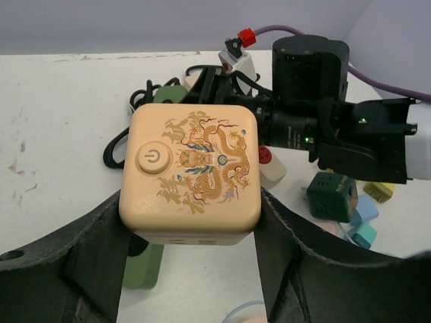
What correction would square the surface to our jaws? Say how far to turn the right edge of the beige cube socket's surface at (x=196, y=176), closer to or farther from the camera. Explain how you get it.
Normal (right, down, forward): (0.05, -0.25, -0.97)
Line between the fingertips: (1.00, 0.00, 0.03)
Result: turn it 1° closer to the camera
